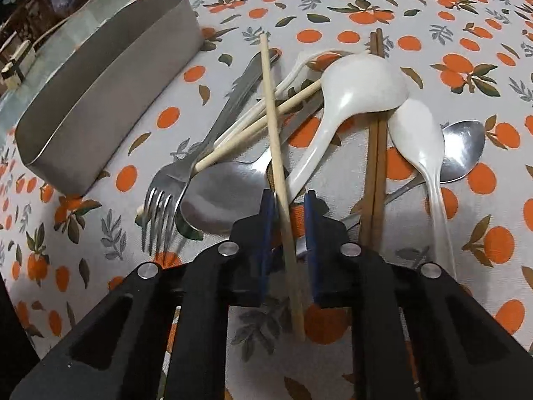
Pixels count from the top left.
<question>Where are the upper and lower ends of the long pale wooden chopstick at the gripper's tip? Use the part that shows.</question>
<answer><262, 31> and <302, 340></answer>
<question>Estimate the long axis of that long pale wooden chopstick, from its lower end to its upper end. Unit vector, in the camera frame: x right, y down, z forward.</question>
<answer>x=-0.10, y=-0.94, z=0.32</answer>
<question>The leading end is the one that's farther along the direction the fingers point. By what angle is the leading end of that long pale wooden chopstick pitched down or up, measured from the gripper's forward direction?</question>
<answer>up by 43°</answer>
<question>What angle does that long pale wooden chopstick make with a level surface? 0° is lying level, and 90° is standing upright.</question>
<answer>5°</answer>
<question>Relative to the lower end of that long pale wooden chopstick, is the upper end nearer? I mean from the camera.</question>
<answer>no</answer>
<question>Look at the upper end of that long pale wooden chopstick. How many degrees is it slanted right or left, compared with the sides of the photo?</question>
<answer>left by 7°</answer>
